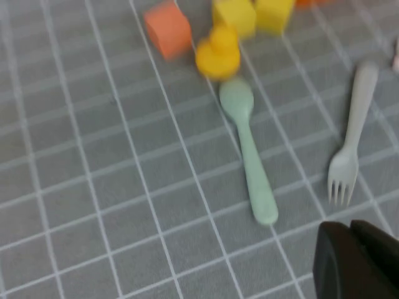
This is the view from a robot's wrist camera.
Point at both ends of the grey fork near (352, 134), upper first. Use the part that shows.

(371, 61) and (334, 204)

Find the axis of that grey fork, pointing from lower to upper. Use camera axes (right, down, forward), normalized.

x=0.35, y=-0.87, z=0.35

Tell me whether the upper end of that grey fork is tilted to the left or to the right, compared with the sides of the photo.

right

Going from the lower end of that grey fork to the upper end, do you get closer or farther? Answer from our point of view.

farther

